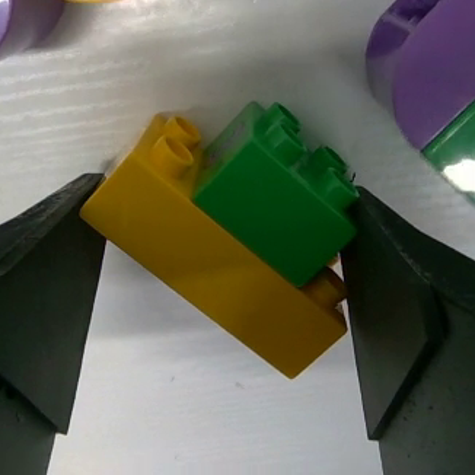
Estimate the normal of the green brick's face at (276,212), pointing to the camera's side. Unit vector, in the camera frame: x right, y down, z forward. x=-0.02, y=0.46, z=-0.89
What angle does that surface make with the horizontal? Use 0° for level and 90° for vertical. 1 degree.
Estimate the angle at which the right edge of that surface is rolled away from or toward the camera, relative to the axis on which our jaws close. 0 degrees.
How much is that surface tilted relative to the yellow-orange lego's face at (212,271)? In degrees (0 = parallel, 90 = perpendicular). 4 degrees.
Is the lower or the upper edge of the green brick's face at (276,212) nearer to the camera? The upper edge.
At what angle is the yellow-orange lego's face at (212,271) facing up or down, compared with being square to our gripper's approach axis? Up by 33 degrees.
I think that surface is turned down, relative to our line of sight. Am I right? Yes.
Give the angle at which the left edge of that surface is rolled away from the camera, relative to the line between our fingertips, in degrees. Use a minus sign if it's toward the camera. 4
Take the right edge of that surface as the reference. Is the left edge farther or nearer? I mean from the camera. Farther.
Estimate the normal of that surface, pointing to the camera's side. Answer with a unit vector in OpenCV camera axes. x=-0.09, y=0.47, z=-0.88
